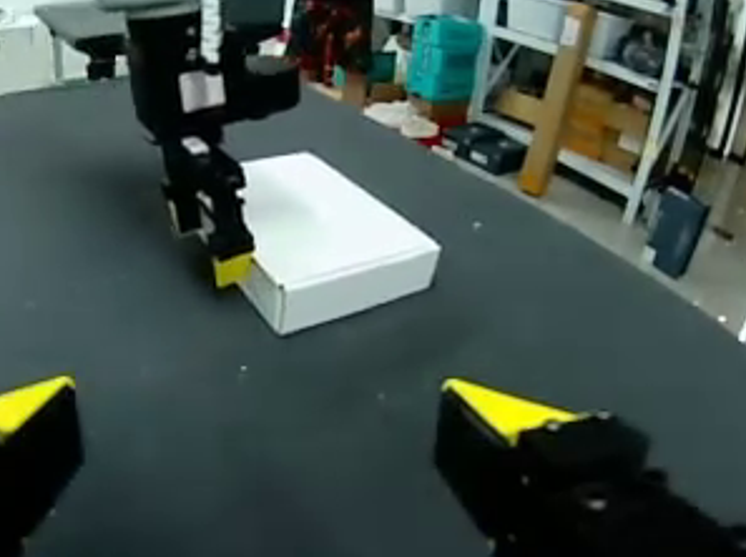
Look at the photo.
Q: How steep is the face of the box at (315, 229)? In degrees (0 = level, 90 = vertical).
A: 1 degree
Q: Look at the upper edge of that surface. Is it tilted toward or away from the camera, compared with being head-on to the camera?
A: away
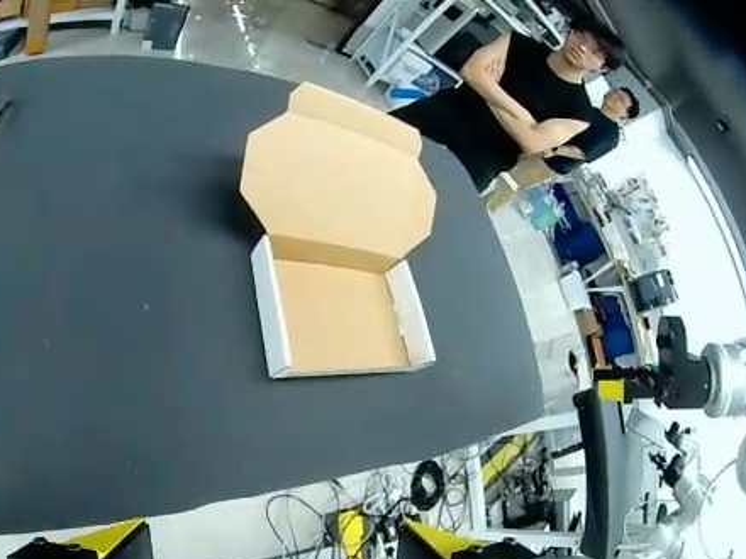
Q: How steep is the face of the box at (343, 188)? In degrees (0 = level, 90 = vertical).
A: 38 degrees
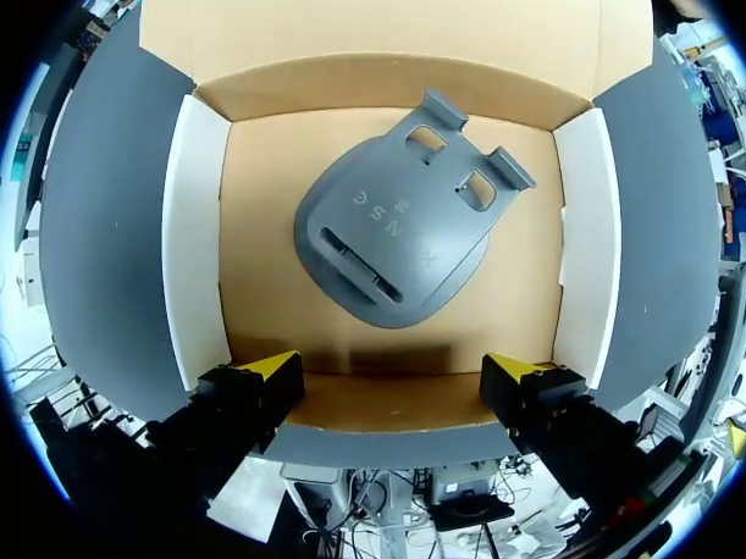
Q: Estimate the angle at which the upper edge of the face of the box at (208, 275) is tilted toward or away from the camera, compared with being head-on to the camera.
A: toward by 6 degrees
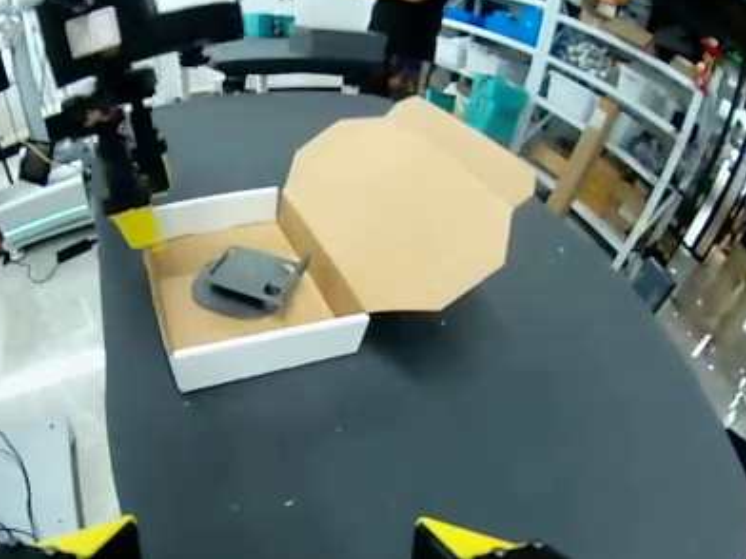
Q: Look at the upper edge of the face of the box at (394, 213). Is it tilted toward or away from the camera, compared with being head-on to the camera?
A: away
